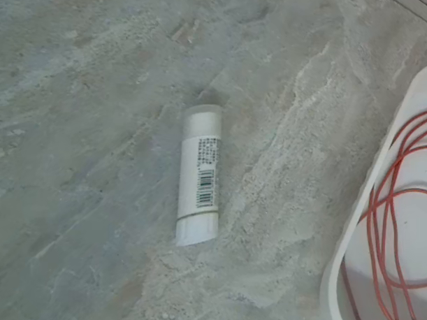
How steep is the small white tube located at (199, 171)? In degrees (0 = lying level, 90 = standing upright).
1 degree.
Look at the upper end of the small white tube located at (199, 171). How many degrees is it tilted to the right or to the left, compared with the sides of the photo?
4 degrees right.
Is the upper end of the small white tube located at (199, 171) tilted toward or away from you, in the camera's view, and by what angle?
13 degrees away.
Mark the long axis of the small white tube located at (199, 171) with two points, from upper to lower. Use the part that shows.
(204, 105) and (194, 243)
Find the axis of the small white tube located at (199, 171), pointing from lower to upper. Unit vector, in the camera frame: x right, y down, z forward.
x=-0.04, y=-0.97, z=0.24
